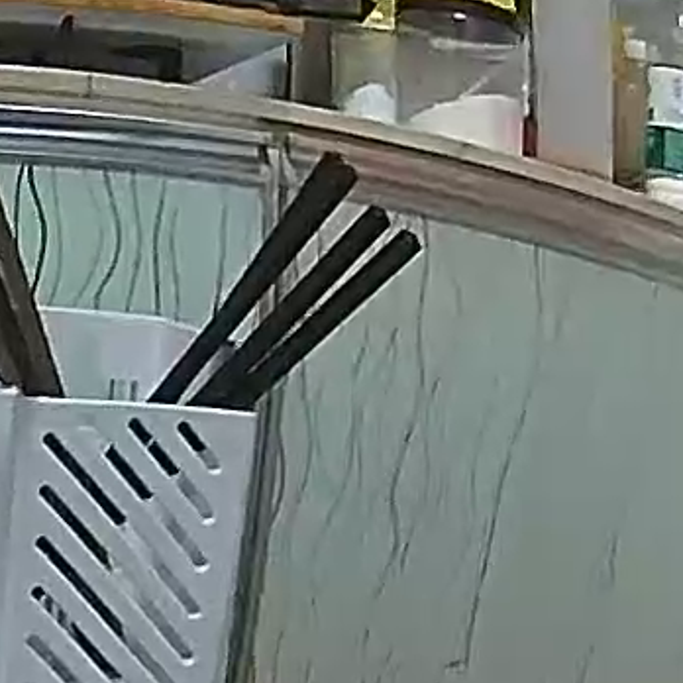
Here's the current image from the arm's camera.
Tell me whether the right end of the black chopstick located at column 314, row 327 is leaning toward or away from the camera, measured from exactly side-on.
Toward.

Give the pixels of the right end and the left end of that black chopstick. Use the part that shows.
column 417, row 238 and column 211, row 417

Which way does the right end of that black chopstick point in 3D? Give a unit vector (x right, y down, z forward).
[0.74, -0.64, -0.20]

